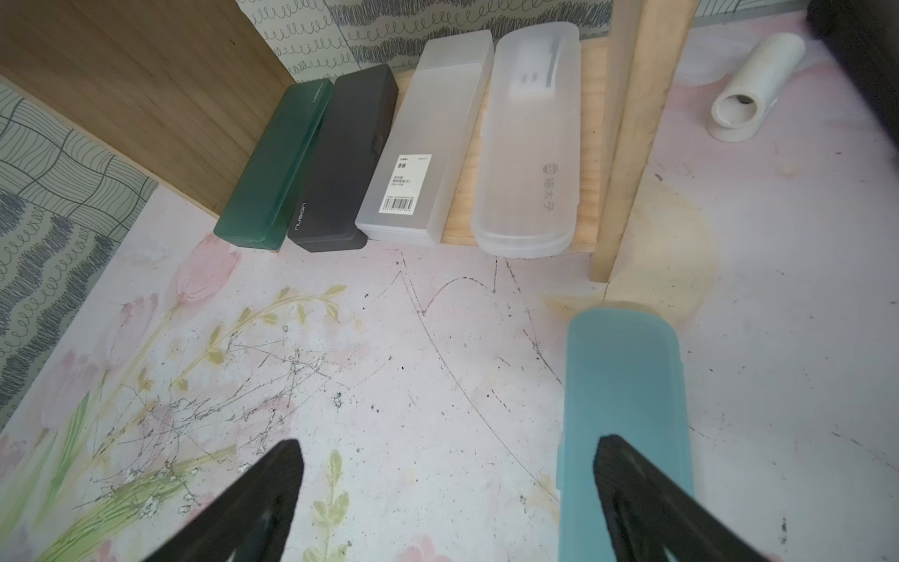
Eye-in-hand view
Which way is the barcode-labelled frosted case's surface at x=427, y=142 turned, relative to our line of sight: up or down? Up
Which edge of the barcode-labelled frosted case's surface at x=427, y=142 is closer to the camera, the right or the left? Right
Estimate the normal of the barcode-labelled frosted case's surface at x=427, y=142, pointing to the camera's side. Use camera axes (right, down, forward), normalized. [-0.29, -0.39, -0.87]
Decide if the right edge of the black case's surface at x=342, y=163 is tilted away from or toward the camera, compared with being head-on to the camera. Toward
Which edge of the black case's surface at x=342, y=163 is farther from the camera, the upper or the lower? Upper
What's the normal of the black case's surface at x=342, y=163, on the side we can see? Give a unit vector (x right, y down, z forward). [-0.29, -0.38, -0.88]
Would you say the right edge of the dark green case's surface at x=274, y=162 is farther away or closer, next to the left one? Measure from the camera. Closer
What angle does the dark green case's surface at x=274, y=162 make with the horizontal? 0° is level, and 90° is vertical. 1°
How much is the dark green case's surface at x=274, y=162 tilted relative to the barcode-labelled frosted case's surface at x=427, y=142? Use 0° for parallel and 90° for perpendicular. 1°
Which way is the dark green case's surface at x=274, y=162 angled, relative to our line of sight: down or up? Up
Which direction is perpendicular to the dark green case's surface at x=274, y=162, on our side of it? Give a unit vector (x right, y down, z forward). [-0.30, -0.38, -0.88]
